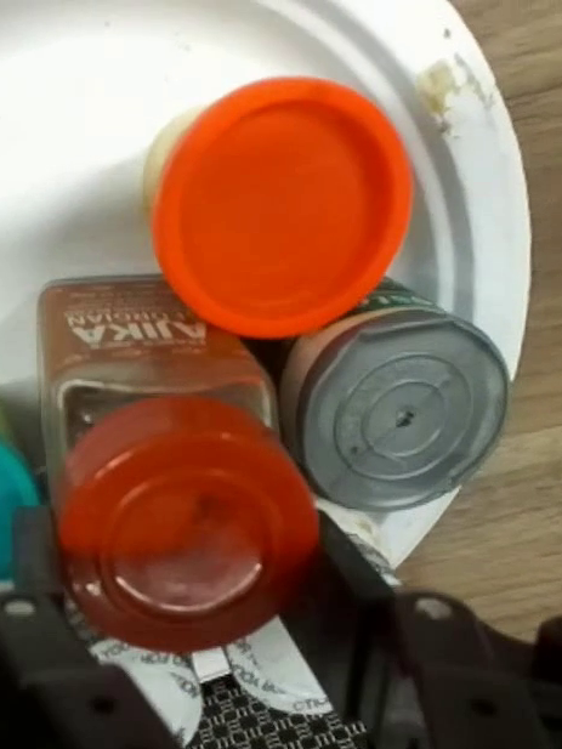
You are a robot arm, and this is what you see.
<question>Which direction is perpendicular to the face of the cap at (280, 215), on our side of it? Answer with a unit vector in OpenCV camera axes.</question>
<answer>(0.33, 0.31, -0.89)</answer>
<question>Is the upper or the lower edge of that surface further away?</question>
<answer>lower</answer>
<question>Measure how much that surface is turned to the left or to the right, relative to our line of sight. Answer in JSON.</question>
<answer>{"direction": "right", "degrees": 20}</answer>
